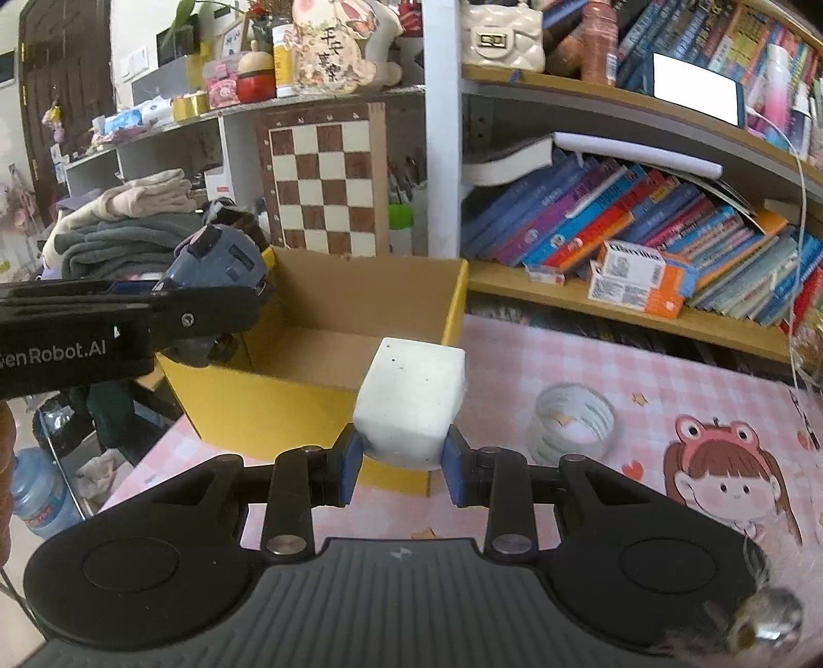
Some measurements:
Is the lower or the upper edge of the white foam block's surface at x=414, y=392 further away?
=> The upper edge.
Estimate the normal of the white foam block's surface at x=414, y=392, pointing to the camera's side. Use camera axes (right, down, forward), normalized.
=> x=-0.02, y=-0.77, z=-0.64
